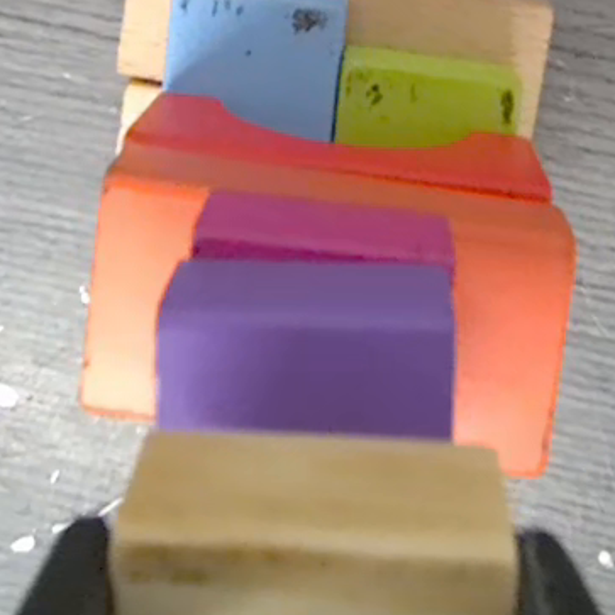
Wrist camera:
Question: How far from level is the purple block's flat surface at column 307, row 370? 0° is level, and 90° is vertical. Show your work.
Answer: Normal (right, down, forward): [-0.06, 0.22, -0.97]
Up: [-0.06, 0.37, -0.93]
Result: 9°

